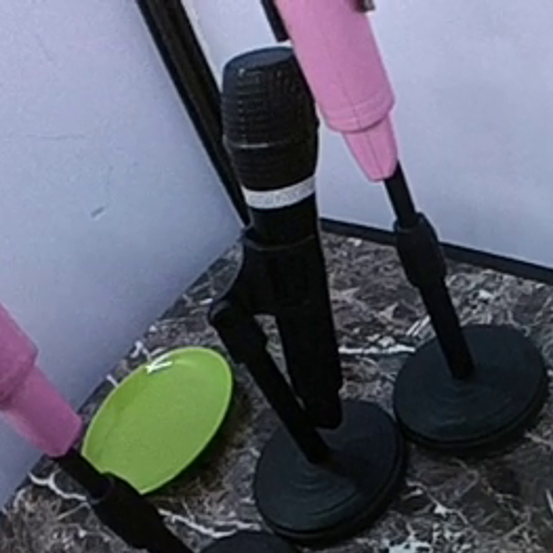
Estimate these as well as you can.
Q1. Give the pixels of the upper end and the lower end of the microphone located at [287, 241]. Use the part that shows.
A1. [257, 50] and [328, 429]

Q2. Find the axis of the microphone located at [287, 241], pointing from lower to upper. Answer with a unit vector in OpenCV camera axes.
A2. x=-0.20, y=-0.81, z=-0.55

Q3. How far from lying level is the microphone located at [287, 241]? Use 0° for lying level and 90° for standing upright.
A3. 77 degrees

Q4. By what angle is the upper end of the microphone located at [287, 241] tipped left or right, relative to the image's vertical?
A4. 11 degrees left

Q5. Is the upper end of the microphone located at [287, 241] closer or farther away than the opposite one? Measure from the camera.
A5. closer

